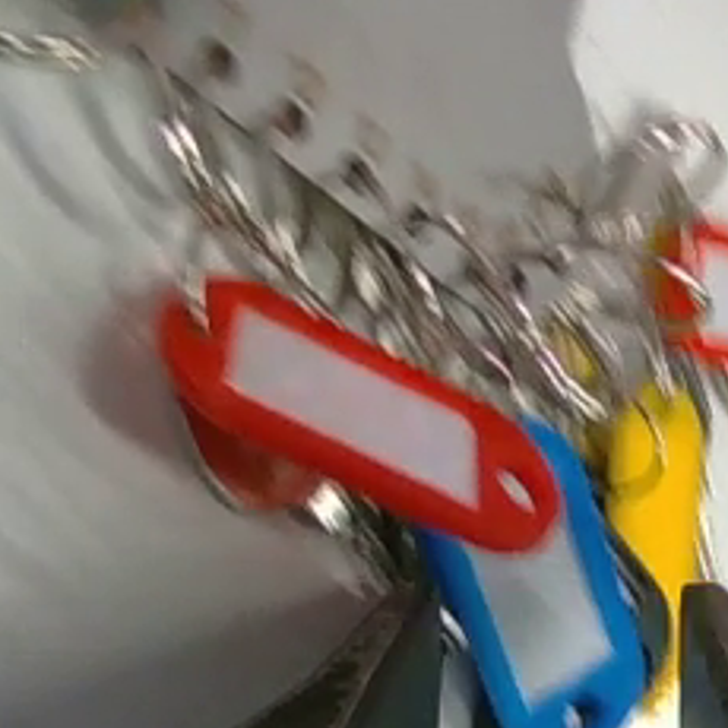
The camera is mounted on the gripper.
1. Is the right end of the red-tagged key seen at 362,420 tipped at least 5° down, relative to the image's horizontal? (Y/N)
Y
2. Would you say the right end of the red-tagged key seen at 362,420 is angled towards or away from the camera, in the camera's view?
away
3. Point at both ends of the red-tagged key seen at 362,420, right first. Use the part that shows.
552,525 and 162,309
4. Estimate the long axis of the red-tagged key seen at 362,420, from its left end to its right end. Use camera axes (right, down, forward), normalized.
x=0.82, y=0.48, z=0.31
